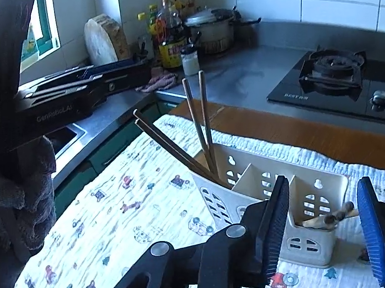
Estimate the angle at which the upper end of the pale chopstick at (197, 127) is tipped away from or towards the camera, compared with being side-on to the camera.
8 deg towards
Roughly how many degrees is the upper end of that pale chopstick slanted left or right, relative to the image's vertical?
17 deg left
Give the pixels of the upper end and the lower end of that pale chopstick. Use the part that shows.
(184, 78) and (214, 175)
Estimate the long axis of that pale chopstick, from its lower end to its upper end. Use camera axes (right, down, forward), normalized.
(-0.32, -0.93, -0.19)
